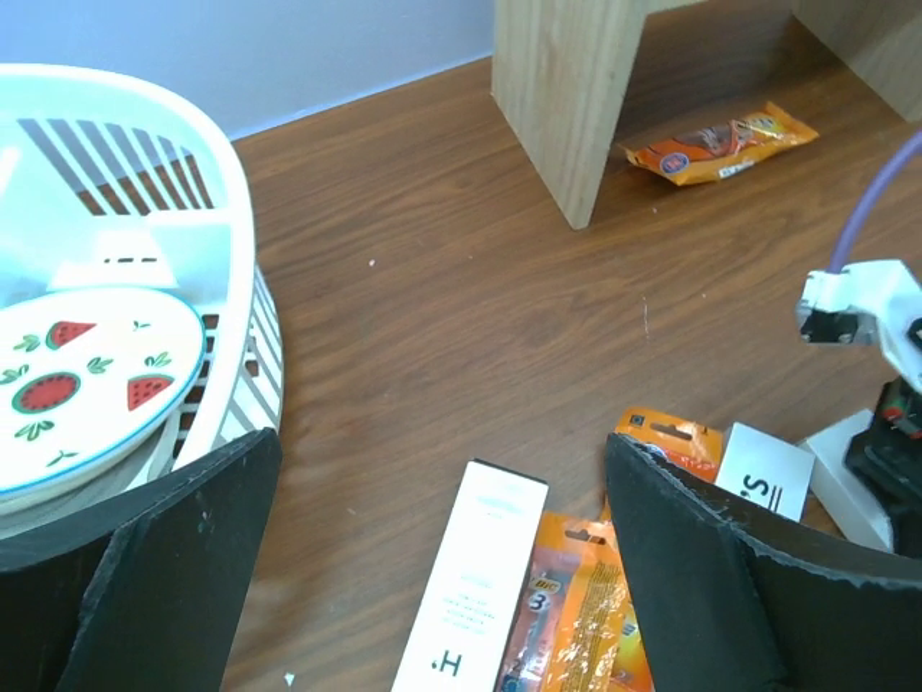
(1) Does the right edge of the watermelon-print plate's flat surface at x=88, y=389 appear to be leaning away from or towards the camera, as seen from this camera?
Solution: Towards.
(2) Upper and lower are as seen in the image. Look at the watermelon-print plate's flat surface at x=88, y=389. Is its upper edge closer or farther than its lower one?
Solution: Farther.
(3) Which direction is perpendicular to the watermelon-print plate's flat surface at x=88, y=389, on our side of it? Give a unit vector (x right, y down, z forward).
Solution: (-0.08, -0.72, -0.68)
